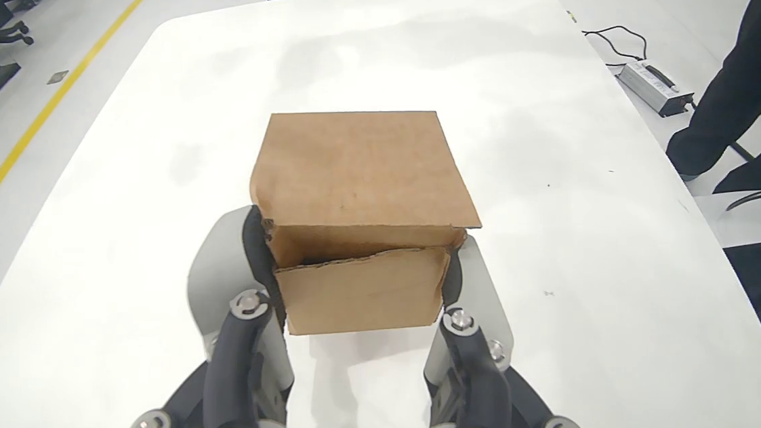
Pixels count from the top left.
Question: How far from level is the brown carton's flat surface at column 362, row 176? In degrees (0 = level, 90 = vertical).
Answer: 14°.

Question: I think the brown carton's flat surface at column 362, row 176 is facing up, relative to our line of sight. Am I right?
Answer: Yes.

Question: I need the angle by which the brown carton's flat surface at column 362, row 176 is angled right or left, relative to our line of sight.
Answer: 3° right.

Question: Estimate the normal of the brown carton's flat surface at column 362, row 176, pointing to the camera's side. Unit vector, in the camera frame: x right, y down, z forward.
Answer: [0.07, -0.72, -0.69]

